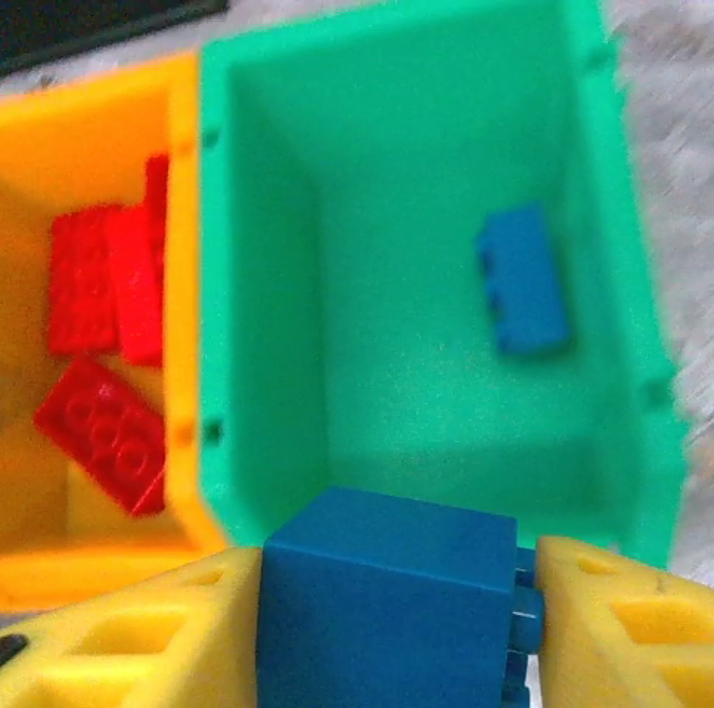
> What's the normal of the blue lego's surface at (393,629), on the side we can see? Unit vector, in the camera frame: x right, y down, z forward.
x=-0.25, y=0.15, z=-0.96
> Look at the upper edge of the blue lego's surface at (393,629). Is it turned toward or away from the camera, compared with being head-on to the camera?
Toward the camera.
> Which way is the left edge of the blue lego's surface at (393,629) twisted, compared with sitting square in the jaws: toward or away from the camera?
Away from the camera.
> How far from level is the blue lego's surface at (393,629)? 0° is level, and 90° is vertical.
19°.
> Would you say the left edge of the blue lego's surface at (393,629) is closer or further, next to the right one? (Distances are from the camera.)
Further.
